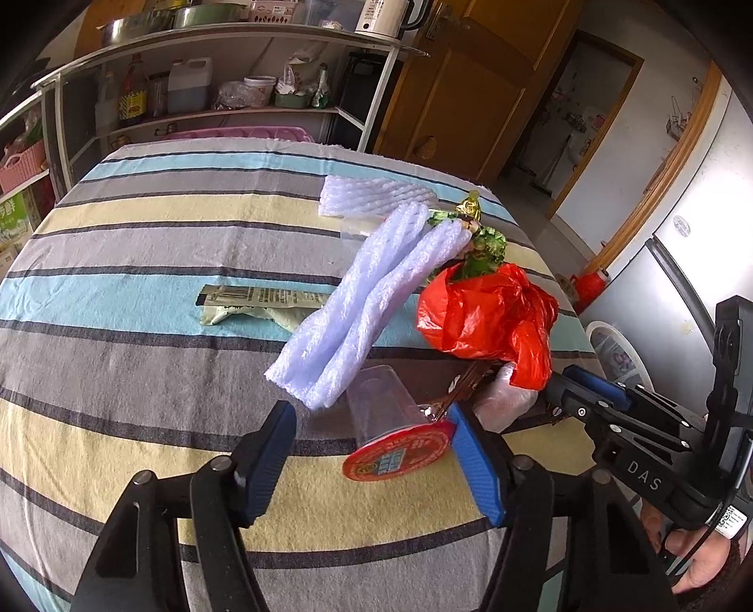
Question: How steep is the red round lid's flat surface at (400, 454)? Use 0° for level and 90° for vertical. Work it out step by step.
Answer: Normal (right, down, forward): x=0.24, y=0.52, z=-0.82
Up: x=0.28, y=-0.63, z=-0.73
Result: 71 degrees.

